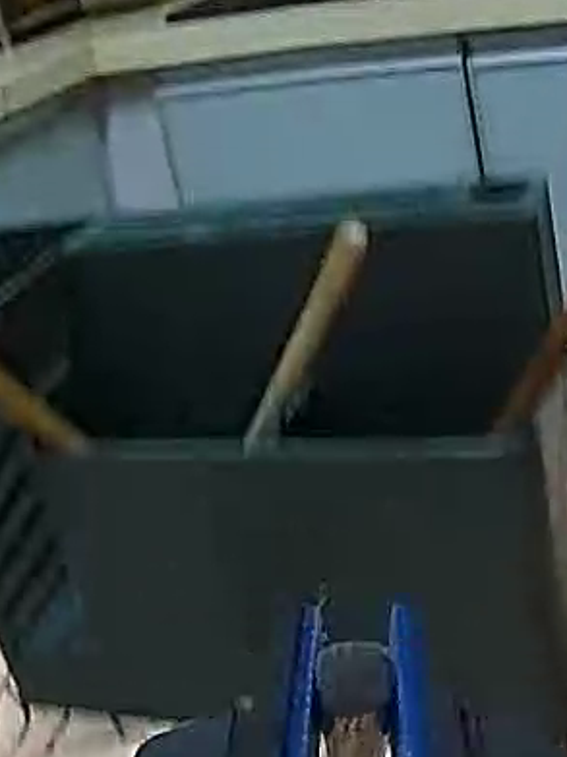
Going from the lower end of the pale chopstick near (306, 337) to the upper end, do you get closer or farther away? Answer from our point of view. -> closer
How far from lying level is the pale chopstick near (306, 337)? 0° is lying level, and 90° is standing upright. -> 52°
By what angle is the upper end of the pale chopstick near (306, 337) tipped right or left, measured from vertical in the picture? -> right by 26°
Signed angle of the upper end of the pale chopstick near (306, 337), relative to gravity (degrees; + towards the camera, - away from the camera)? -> 29
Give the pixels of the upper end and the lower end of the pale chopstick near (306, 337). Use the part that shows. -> (362, 222) and (251, 452)
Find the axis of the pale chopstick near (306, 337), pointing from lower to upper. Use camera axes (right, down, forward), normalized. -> (0.30, -0.63, -0.72)
